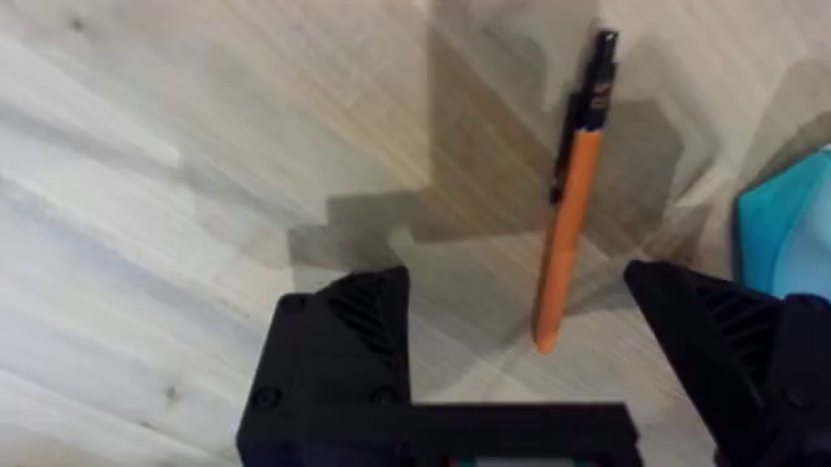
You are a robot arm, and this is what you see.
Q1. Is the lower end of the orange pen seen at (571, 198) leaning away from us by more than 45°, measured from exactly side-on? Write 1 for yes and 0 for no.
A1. 0

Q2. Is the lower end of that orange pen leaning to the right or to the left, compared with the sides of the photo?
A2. to the left

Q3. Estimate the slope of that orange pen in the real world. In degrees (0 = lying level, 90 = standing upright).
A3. 0°

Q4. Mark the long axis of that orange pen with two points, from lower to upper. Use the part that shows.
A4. (542, 353) and (603, 30)

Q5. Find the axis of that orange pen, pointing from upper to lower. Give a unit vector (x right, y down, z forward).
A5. [0.00, 0.86, 0.51]

